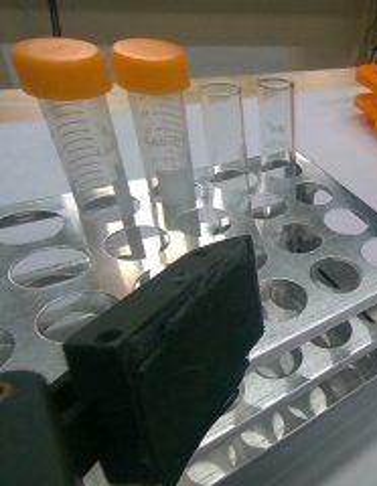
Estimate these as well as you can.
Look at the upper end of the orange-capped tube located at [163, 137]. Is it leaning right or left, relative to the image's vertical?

Left.

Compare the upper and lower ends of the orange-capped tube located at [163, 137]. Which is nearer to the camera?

Upper.

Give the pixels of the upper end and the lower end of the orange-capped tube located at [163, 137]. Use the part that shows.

[144, 38] and [181, 226]

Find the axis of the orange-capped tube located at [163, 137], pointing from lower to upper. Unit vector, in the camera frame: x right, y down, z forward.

[-0.13, -0.74, -0.66]

